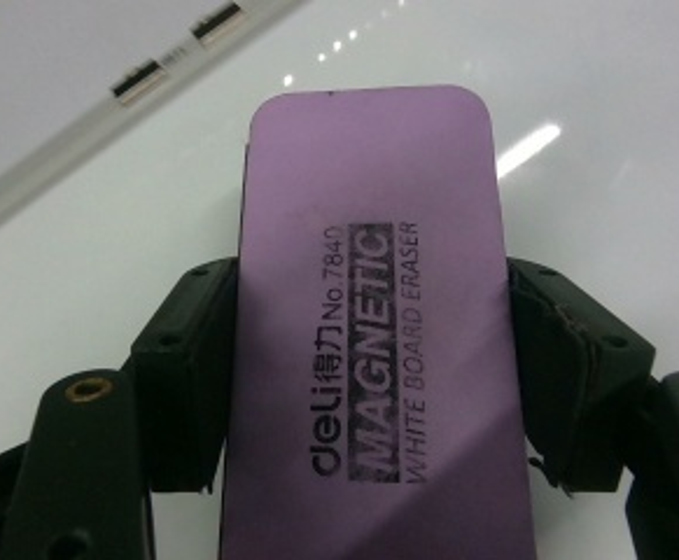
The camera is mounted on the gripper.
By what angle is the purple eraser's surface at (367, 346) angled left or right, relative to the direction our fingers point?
left by 4 degrees
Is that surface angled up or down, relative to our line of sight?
up
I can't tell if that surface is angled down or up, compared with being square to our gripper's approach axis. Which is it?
up
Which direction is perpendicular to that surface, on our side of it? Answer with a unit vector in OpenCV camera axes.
[-0.02, -0.31, -0.95]
